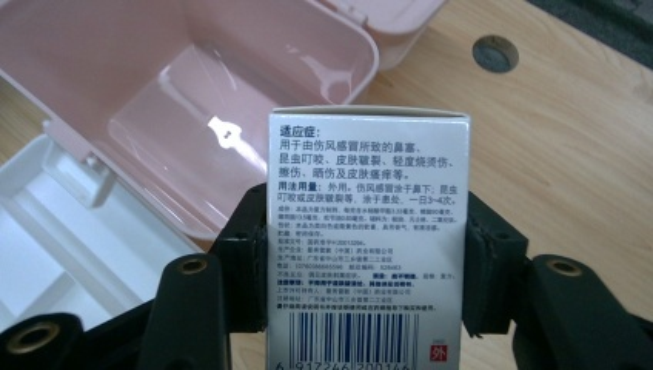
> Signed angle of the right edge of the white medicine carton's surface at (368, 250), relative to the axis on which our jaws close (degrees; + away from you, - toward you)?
-1
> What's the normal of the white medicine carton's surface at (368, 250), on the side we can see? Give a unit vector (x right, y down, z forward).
[-0.01, 0.00, -1.00]
